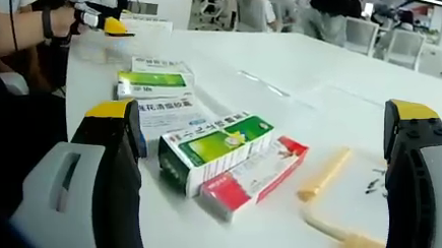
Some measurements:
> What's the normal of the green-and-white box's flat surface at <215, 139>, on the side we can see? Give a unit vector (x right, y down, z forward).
(0.14, -0.80, -0.59)
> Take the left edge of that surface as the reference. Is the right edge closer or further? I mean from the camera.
Further.
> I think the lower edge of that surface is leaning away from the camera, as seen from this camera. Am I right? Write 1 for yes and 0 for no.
0
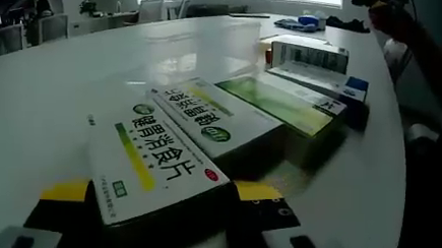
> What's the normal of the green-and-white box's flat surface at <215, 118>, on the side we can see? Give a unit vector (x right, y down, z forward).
(0.05, -0.85, -0.53)
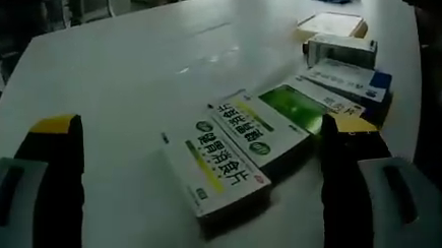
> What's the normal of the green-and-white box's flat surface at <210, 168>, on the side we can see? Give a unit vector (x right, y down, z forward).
(-0.08, -0.75, -0.66)
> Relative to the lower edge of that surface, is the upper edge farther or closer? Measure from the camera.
Farther.
